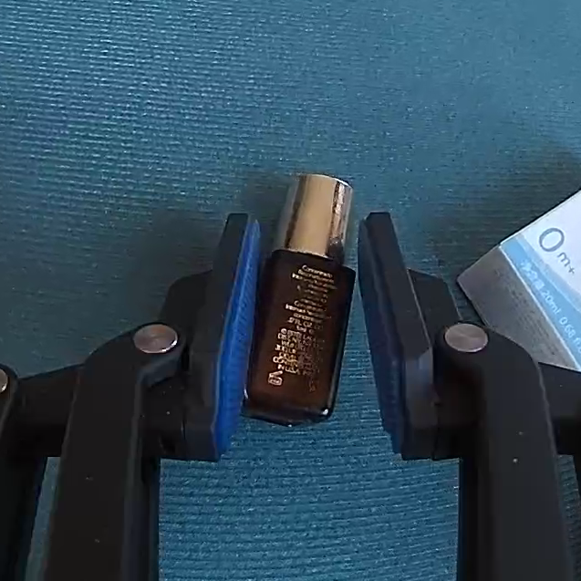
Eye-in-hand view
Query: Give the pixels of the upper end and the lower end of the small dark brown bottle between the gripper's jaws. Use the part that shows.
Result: (322,174) and (287,424)
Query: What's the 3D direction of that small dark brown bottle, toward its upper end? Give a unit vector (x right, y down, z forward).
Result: x=0.14, y=-0.89, z=0.44
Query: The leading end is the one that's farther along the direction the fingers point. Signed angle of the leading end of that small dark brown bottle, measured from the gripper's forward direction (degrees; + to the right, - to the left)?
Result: 8
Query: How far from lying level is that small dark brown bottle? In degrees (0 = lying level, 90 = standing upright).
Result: 4°
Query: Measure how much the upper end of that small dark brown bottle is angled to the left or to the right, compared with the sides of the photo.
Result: to the right by 8°
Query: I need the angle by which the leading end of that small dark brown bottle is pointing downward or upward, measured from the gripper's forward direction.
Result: upward by 28°
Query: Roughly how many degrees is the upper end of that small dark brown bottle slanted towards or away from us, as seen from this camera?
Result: away from us by 27°
